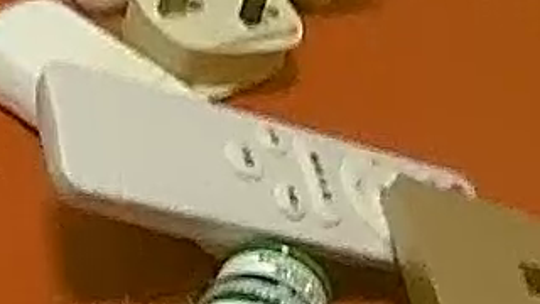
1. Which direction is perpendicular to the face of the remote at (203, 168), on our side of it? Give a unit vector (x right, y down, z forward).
(0.56, -0.59, -0.58)
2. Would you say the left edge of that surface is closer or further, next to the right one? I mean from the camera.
closer
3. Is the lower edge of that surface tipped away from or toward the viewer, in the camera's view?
toward the viewer
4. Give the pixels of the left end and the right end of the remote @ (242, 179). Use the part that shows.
(28, 120) and (455, 237)
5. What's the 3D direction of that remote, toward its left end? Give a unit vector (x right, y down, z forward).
(-0.81, -0.23, -0.54)
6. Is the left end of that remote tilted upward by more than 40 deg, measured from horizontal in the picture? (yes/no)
no
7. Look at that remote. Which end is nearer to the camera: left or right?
the left end
